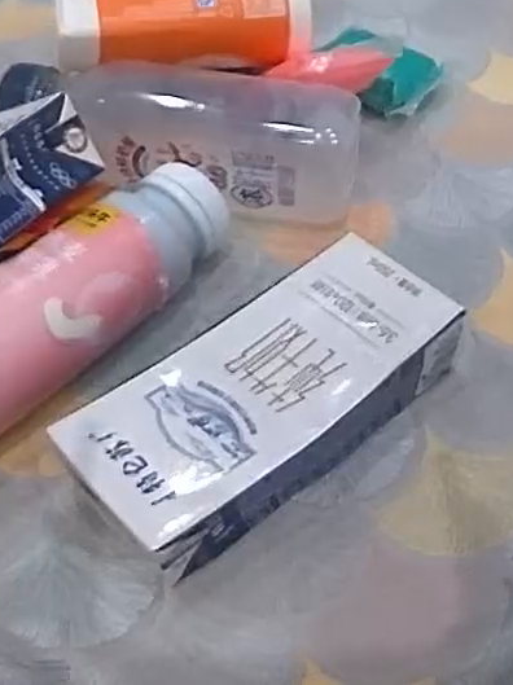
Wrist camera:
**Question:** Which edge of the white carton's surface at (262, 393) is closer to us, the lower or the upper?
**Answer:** lower

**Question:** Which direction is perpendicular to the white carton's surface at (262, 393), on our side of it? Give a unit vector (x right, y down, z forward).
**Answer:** (-0.03, -0.51, -0.86)

